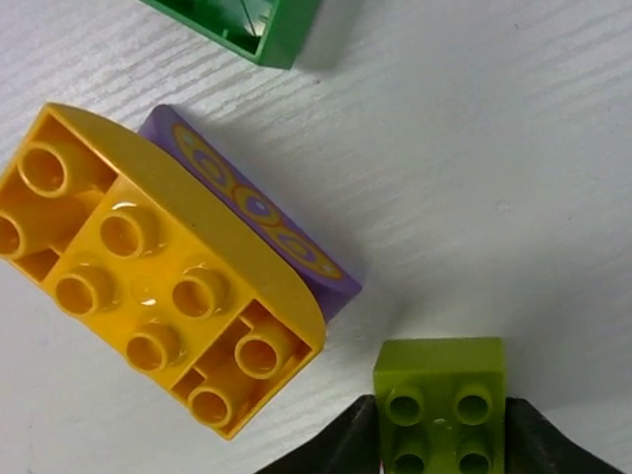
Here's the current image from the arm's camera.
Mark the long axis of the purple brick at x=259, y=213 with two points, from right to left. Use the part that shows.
x=350, y=301 and x=153, y=110

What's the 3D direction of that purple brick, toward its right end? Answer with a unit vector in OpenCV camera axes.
[0.71, 0.70, -0.10]

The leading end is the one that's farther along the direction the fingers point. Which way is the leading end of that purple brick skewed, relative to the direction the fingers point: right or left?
Left

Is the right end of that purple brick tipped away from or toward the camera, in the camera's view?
Toward

